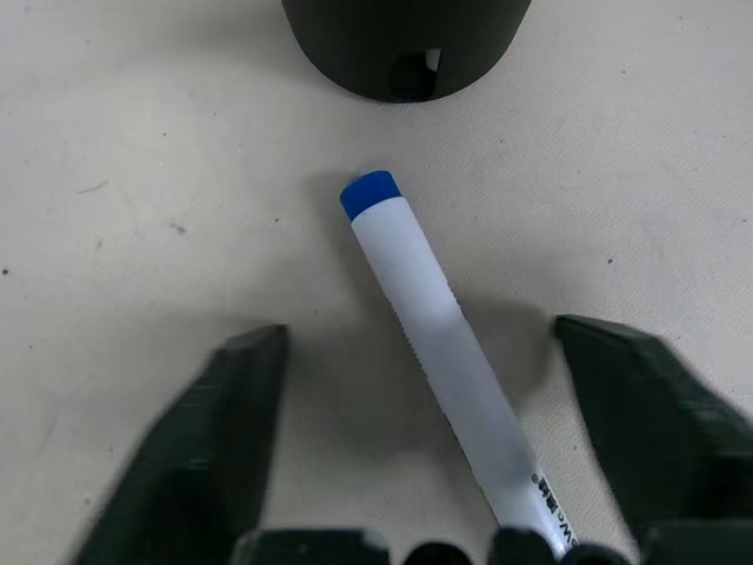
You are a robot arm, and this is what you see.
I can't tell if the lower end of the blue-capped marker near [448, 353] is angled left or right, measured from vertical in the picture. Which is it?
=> right
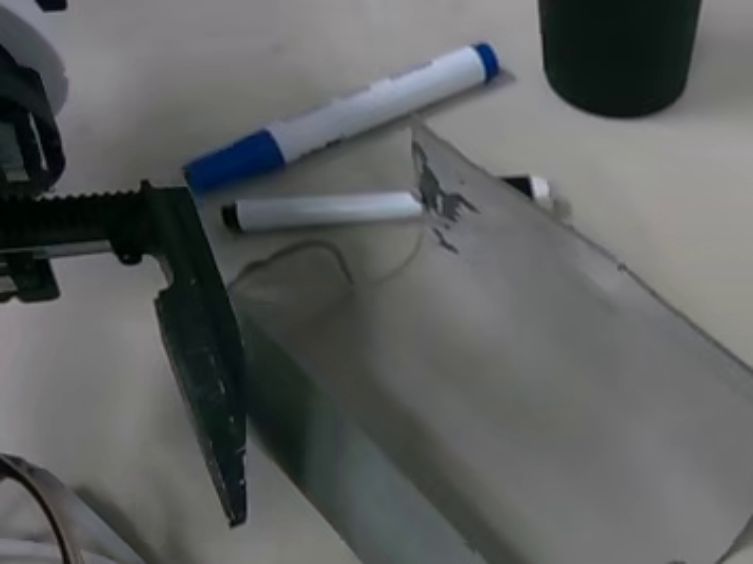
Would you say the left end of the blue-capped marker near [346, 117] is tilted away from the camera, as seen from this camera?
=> no
